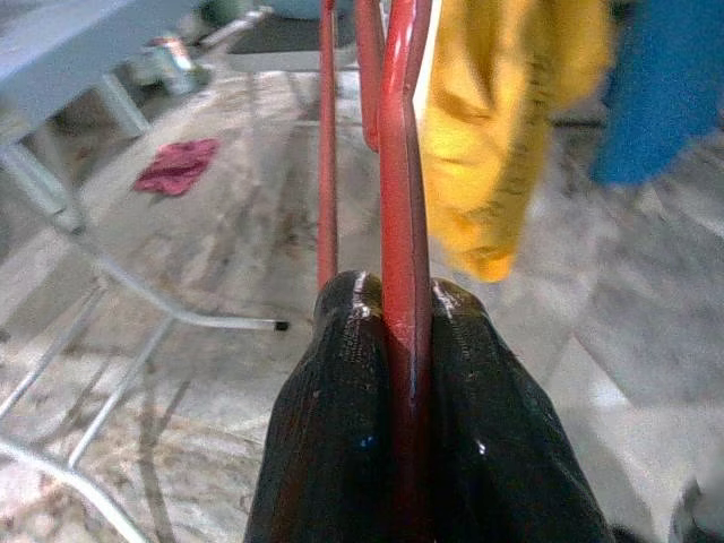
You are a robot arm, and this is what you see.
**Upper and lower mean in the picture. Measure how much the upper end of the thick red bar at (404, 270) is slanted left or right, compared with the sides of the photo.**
3° left

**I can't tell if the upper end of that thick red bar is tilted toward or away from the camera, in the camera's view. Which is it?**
away

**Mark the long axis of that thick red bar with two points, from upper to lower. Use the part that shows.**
(391, 0) and (417, 542)

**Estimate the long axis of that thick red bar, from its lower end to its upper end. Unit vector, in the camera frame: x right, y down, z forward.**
x=0.00, y=-0.88, z=0.48

